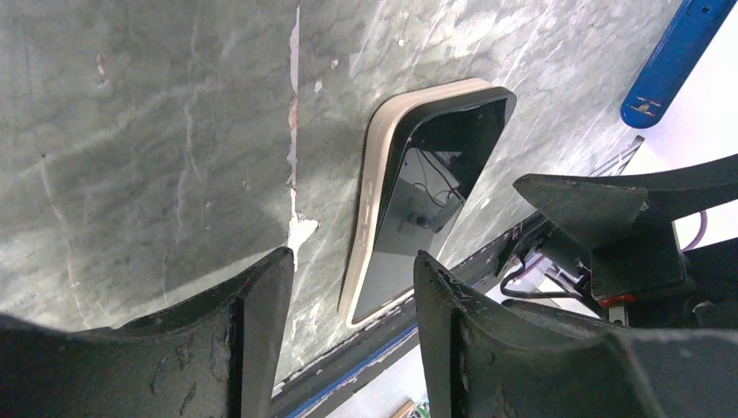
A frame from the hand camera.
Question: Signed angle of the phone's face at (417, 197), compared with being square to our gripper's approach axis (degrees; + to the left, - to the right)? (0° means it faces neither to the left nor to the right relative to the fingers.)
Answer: -37

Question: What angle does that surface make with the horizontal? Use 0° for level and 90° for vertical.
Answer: 4°.

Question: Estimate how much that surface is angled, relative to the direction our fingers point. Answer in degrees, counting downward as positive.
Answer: 1

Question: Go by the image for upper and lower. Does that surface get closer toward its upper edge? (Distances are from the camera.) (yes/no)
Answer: Yes.

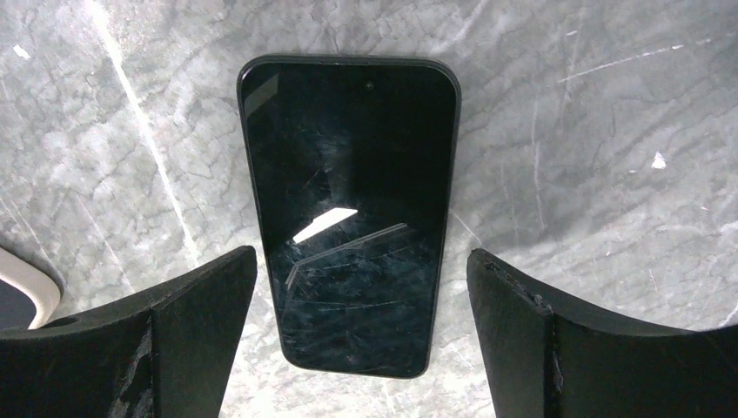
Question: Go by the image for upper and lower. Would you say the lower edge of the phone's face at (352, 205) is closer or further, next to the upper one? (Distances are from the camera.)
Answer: Further.

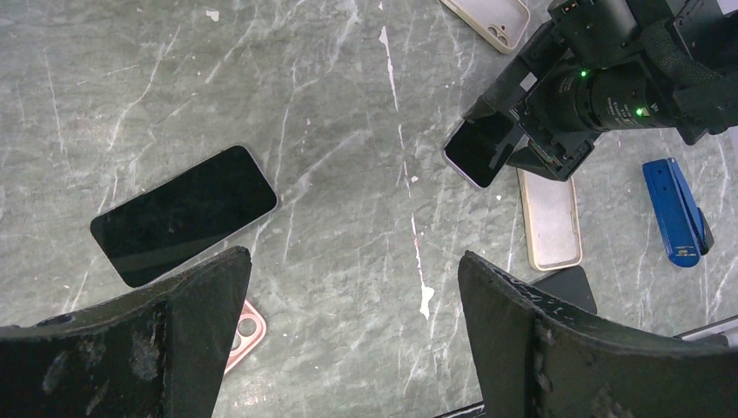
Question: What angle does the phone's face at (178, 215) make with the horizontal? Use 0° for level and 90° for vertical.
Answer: 1°.

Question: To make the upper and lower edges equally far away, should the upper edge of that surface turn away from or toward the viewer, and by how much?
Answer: Turn it 6° toward the viewer.

